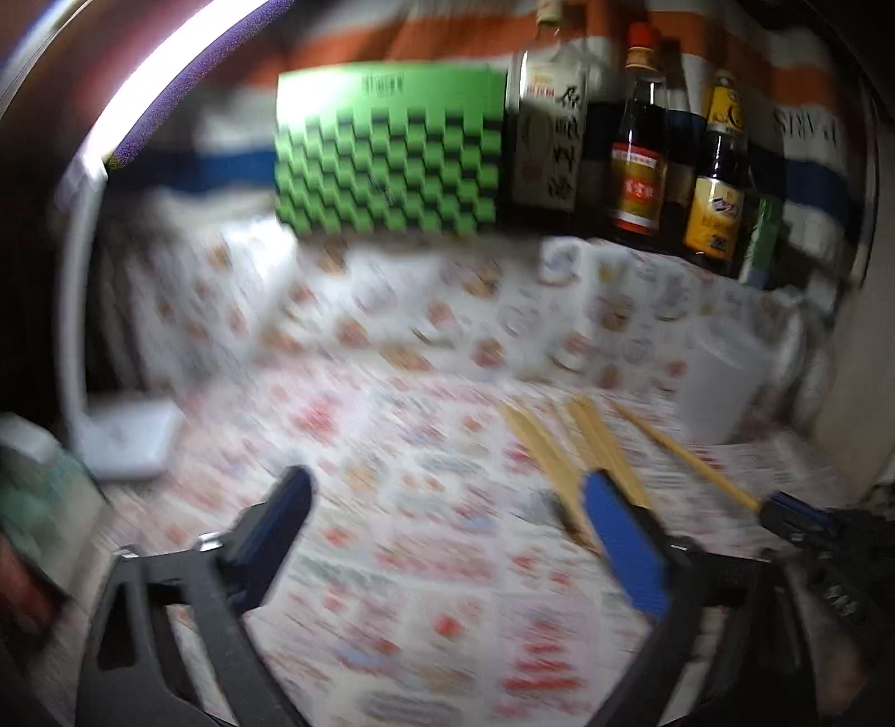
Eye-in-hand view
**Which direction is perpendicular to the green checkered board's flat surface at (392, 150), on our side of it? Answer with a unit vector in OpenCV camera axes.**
x=-0.05, y=0.55, z=-0.83

